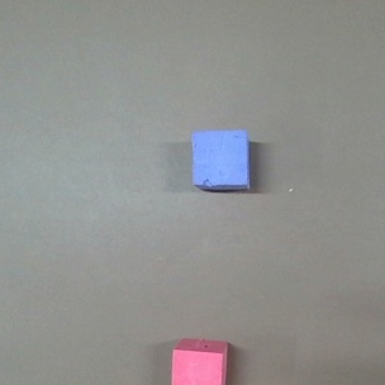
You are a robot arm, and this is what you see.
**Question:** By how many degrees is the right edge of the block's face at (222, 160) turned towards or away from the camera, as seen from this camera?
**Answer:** Towards by 5 degrees

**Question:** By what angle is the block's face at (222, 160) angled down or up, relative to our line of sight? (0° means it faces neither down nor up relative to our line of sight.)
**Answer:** Up by 7 degrees

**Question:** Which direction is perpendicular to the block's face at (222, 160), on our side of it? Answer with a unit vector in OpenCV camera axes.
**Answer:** x=-0.15, y=-0.05, z=-0.99

